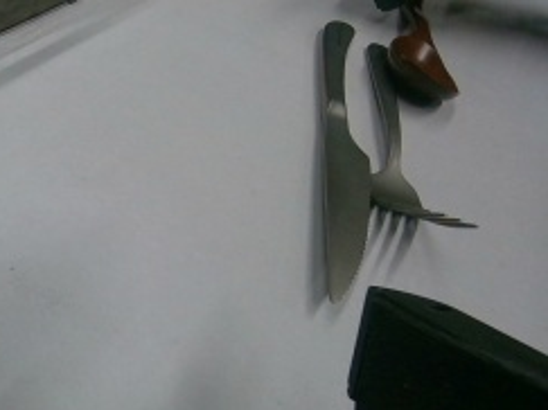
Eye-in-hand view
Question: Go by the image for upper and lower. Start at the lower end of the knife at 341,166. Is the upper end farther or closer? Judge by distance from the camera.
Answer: farther

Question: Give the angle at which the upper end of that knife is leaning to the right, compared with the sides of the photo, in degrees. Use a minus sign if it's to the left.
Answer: -5

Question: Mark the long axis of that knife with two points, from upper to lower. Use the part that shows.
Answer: 329,23 and 351,300

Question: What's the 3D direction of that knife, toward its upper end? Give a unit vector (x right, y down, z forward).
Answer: x=0.02, y=-0.64, z=0.77

